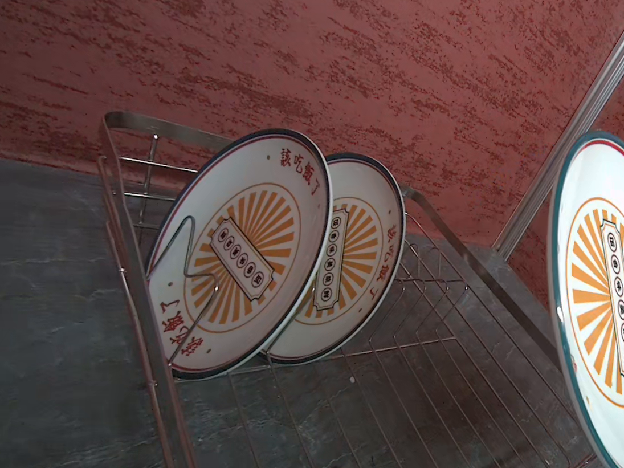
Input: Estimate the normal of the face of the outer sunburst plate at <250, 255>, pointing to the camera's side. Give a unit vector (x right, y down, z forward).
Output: (-0.72, -0.36, -0.60)
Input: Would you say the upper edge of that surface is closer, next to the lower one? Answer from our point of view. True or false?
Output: false
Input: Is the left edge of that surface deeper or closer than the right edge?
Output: deeper
